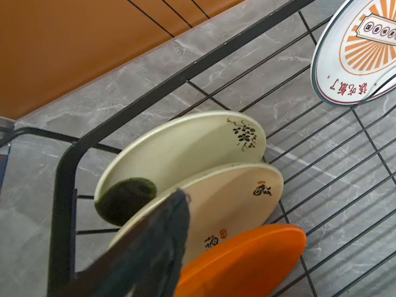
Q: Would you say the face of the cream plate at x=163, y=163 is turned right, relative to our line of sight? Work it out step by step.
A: Normal (right, down, forward): (0.40, 0.66, -0.63)
Result: yes
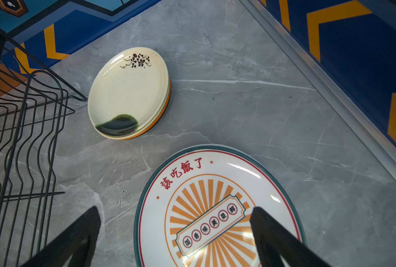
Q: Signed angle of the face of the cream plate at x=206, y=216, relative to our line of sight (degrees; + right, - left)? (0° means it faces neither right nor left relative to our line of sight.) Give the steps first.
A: Normal (right, down, forward): (-0.08, -0.25, -0.96)
Result: -2
